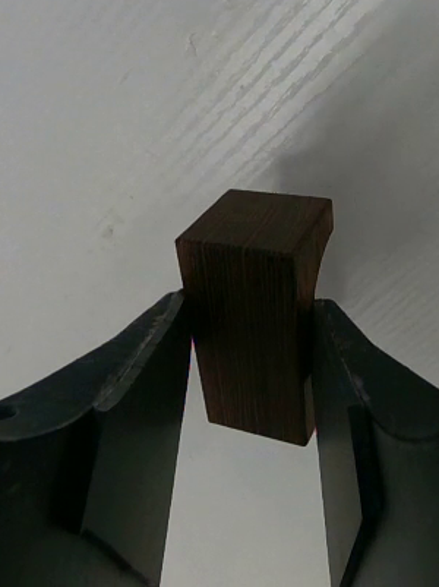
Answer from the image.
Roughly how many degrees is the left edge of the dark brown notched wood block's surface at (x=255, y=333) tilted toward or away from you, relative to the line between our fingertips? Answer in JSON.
{"direction": "away", "degrees": 20}
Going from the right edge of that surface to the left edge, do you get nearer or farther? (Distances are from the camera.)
Farther.
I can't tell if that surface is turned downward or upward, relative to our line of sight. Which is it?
Down.
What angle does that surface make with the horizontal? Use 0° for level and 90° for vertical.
12 degrees.
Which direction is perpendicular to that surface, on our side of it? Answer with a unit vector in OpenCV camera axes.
[-0.42, 0.53, -0.74]
